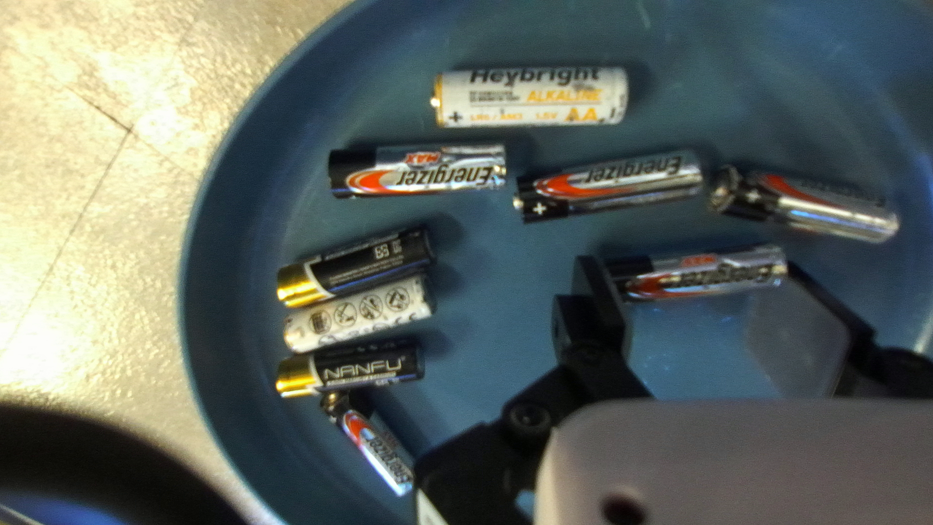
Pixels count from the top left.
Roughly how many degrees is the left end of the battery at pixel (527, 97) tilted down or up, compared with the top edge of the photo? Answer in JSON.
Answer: {"direction": "down", "degrees": 1}
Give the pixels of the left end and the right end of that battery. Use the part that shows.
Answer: (430, 100) and (628, 95)
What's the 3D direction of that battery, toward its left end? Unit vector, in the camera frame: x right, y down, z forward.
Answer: [-1.00, 0.01, 0.02]
